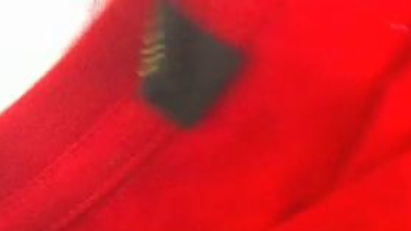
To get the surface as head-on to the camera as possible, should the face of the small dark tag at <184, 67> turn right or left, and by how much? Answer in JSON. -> {"turn": "none", "degrees": 0}
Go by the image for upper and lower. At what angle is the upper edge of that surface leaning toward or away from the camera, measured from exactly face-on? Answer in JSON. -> {"direction": "toward", "degrees": 7}
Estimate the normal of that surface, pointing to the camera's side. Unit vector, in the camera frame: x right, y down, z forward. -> (0.02, 0.19, -0.98)
